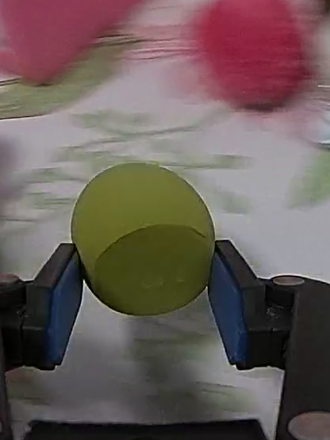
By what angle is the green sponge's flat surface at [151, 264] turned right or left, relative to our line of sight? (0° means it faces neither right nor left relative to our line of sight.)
11 deg right
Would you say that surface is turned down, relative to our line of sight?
Yep
